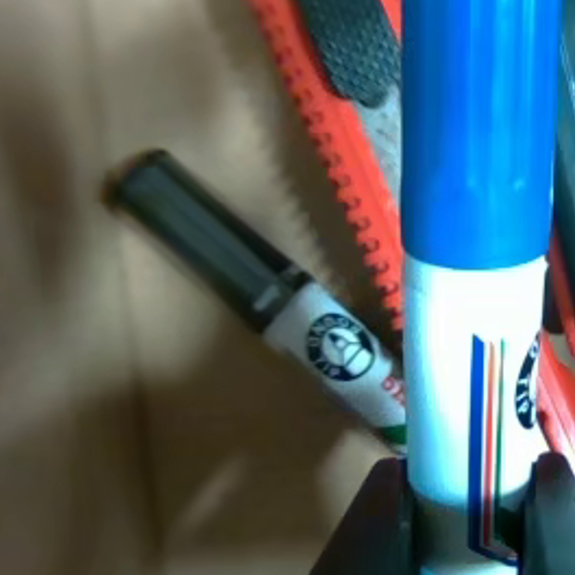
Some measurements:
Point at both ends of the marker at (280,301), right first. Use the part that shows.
(423,429) and (129,165)
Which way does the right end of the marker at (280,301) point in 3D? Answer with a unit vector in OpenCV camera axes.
(0.73, 0.67, -0.13)
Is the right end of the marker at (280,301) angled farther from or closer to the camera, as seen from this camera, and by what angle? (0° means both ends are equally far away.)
8° closer to the camera
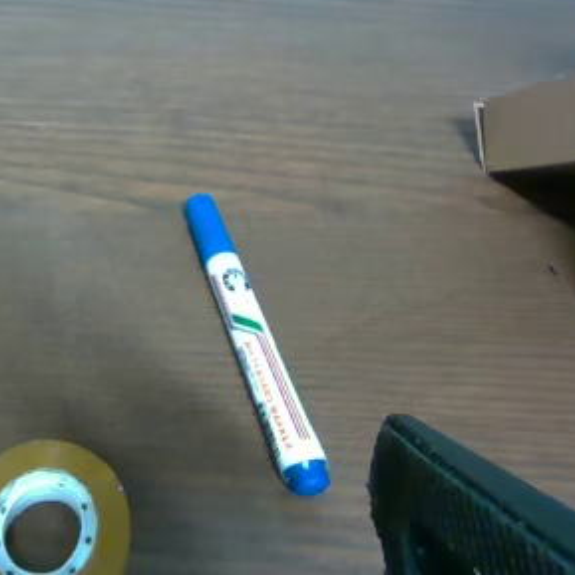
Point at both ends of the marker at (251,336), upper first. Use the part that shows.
(194,195) and (315,495)
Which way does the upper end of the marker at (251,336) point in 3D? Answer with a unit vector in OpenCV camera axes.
(-0.34, -0.77, 0.54)
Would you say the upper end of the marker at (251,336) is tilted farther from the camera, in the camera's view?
Yes
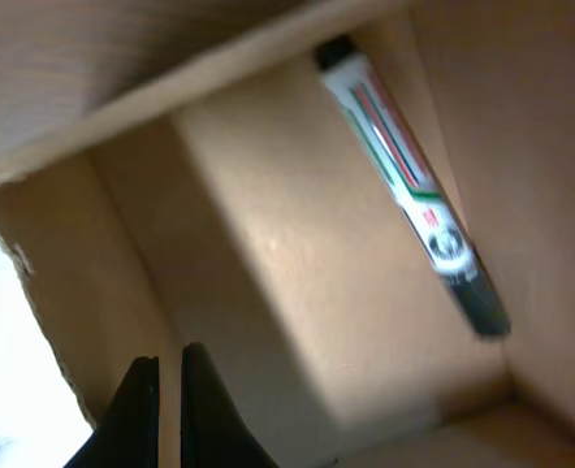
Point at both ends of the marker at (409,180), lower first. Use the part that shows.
(499,337) and (328,40)
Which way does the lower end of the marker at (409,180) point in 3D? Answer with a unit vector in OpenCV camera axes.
(0.50, 0.78, 0.37)
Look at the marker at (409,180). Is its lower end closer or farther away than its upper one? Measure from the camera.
Farther away
